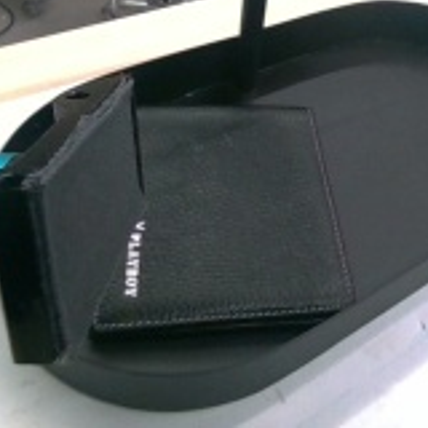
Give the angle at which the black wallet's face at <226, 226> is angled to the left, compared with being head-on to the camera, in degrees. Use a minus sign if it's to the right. -3
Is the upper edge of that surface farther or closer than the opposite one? farther
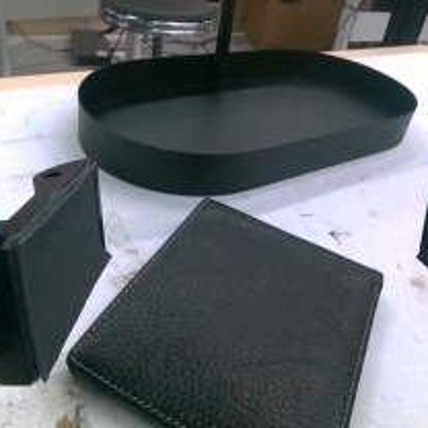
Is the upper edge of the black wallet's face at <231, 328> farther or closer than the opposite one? farther
